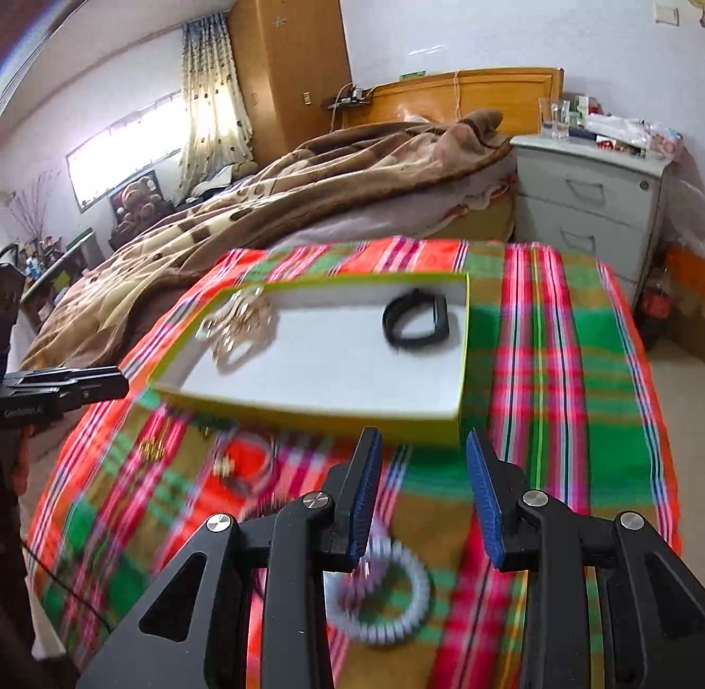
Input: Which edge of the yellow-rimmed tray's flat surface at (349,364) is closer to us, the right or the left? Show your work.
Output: Normal (right, down, forward): (-0.25, -0.72, -0.64)
Result: right
